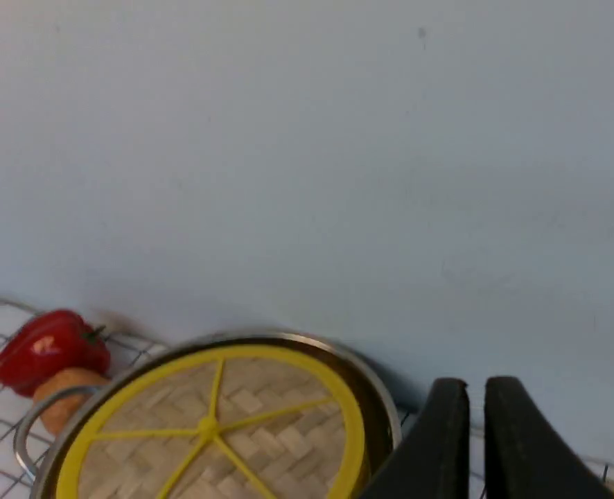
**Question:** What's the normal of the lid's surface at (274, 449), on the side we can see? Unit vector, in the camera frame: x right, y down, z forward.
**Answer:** [-0.08, -0.78, -0.61]

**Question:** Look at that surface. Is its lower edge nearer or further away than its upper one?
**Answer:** Nearer.

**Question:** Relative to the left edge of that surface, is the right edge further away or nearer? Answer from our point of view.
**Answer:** Nearer.

